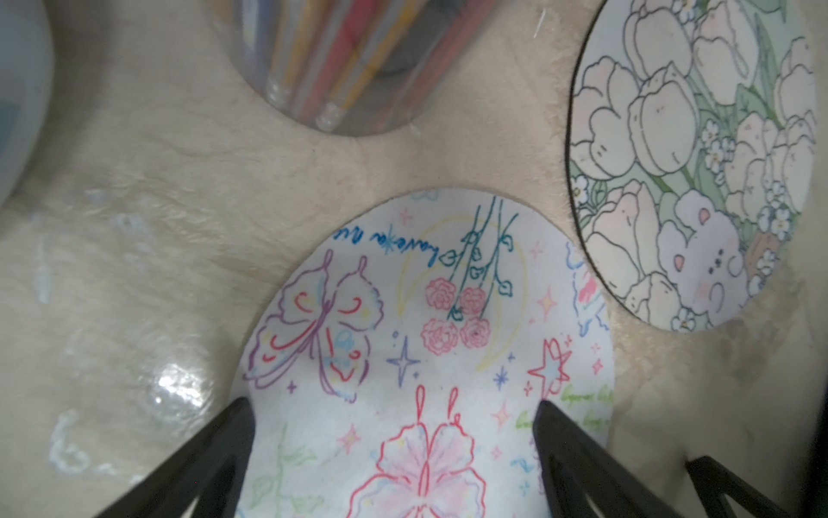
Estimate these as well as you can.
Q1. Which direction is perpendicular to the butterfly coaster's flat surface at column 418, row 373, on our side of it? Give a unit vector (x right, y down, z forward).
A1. x=0.31, y=0.11, z=-0.95

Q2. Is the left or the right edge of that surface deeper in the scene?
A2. right

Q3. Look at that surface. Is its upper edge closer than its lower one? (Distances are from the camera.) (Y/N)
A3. Y

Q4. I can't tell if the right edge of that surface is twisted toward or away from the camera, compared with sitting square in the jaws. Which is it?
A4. away

